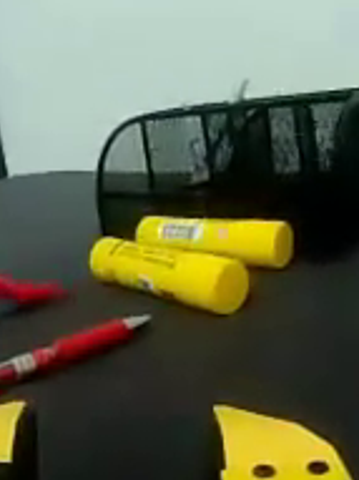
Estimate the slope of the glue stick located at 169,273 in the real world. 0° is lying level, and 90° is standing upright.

1 degree

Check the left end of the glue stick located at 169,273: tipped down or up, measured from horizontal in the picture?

Up

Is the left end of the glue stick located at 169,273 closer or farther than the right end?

Farther

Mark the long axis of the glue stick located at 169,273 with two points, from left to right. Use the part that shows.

90,253 and 248,291

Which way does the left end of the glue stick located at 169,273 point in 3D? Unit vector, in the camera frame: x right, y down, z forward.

(-0.71, -0.12, 0.70)

